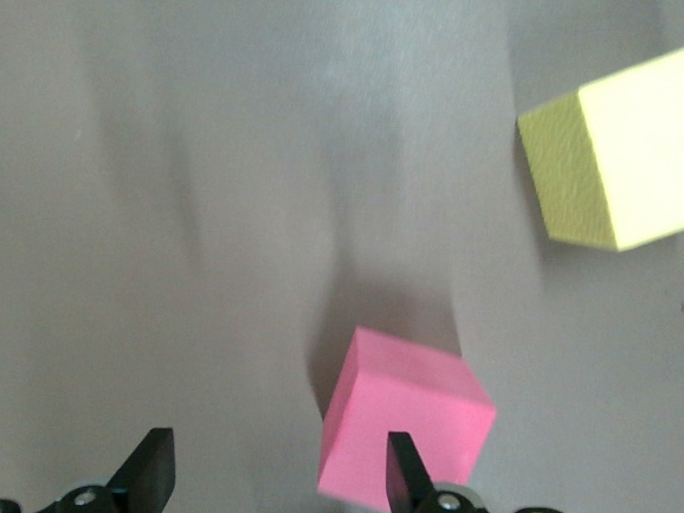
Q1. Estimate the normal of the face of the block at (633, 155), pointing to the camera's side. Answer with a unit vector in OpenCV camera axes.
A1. [-0.05, 0.14, -0.99]

